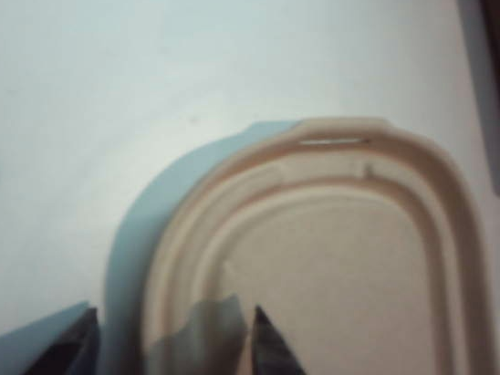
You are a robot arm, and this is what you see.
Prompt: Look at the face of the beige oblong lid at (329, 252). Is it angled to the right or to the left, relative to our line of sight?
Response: to the right

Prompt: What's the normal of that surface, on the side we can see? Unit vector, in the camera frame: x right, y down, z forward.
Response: x=0.47, y=0.01, z=-0.88

